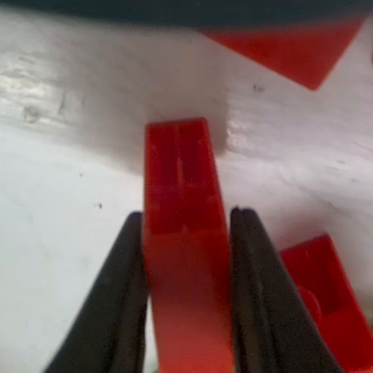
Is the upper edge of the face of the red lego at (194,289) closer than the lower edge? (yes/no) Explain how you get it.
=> Normal (right, down, forward): [0.04, 0.57, -0.82]
Result: yes
